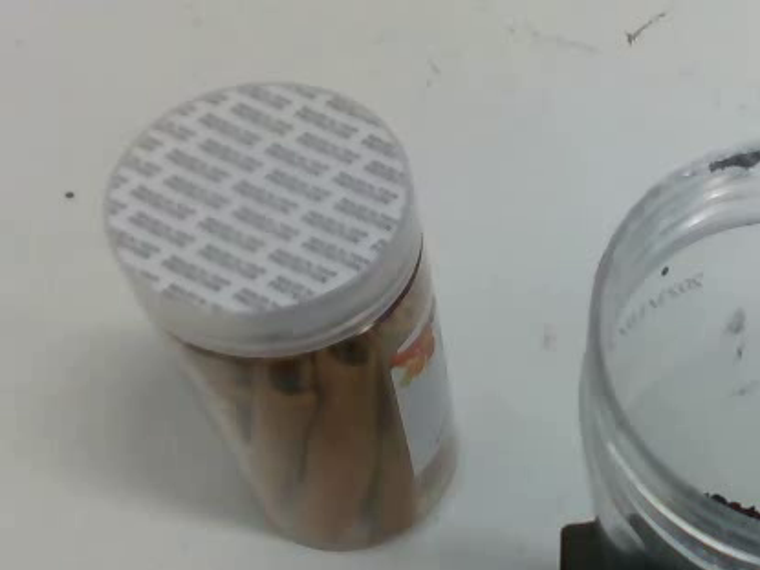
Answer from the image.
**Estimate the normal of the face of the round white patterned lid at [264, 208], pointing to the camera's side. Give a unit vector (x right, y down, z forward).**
[-0.12, -0.59, -0.80]

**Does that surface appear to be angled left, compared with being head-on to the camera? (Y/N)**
Y

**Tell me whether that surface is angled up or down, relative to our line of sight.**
Up.

